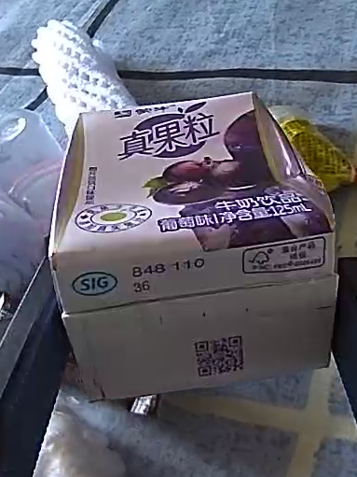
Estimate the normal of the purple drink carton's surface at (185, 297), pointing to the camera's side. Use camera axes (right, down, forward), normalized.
x=0.04, y=0.52, z=-0.85
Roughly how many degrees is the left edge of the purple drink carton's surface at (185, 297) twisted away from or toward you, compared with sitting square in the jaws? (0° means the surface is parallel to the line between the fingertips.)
Toward by 4°.
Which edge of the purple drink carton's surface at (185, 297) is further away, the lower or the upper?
Lower.
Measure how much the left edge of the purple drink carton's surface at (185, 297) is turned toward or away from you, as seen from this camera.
Toward by 4°.
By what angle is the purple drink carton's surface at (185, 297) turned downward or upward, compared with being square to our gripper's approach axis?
Down by 6°.
